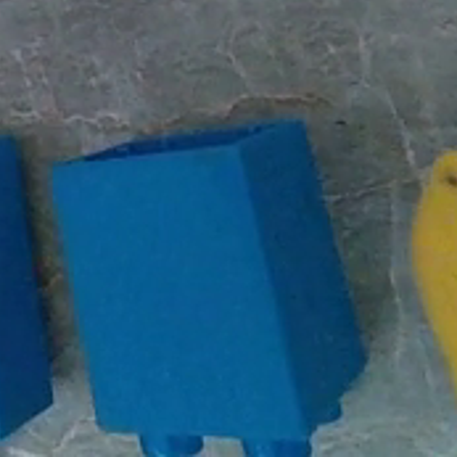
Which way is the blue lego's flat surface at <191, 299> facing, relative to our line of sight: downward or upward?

down

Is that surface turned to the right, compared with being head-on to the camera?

no

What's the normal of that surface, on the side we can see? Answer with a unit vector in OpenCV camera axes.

[-0.35, 0.20, -0.92]

